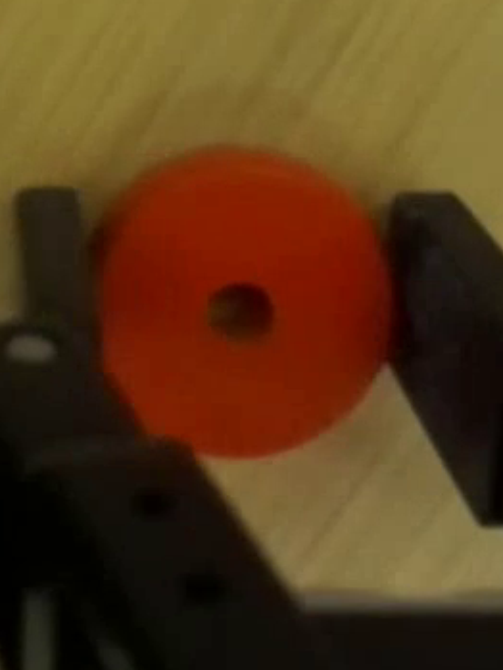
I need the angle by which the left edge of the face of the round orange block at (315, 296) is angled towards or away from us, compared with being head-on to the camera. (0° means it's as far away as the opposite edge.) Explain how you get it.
Normal (right, down, forward): x=0.20, y=0.31, z=-0.93
Result: towards by 14 degrees

